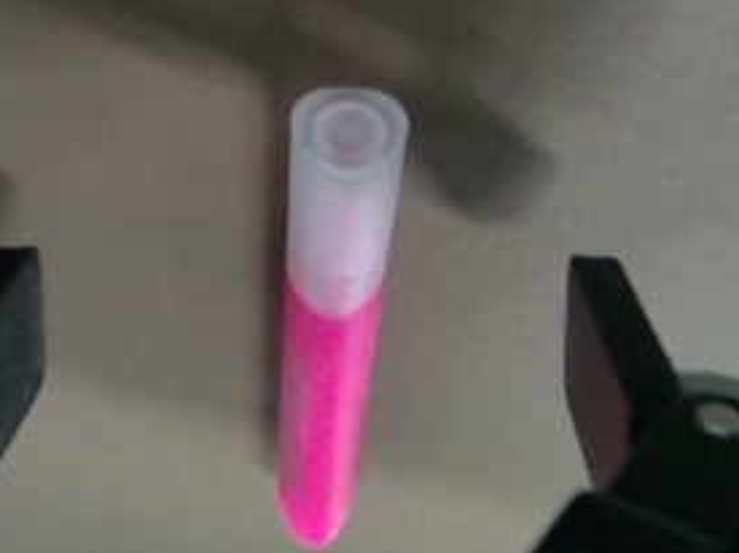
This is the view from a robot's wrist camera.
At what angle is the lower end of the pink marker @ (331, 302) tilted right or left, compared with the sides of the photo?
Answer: 4° left.
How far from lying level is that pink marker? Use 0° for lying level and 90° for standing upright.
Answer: 3°.
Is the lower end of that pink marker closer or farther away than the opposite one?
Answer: Farther away.
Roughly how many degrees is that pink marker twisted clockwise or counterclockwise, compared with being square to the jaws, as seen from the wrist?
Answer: 6° clockwise.
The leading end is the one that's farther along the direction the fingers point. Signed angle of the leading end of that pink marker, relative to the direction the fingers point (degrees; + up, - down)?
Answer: -57
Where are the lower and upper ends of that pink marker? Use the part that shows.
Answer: (313, 546) and (347, 88)
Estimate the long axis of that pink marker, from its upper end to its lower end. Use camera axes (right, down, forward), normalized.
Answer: (-0.06, 0.55, 0.83)
